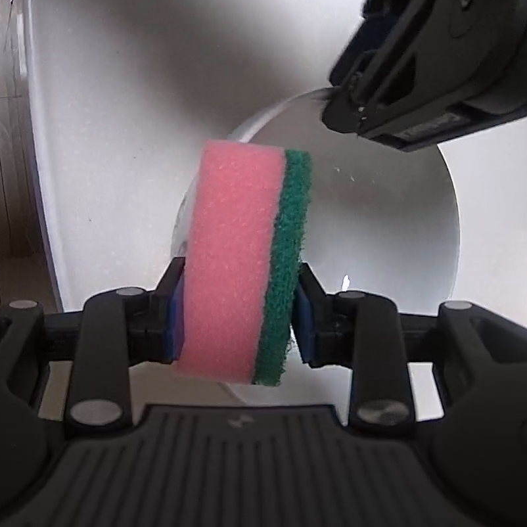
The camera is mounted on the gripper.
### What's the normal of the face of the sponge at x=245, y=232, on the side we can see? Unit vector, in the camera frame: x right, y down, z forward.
x=-0.02, y=-0.06, z=-1.00

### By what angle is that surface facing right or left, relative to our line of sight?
left by 3 deg

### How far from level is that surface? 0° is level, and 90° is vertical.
34 deg

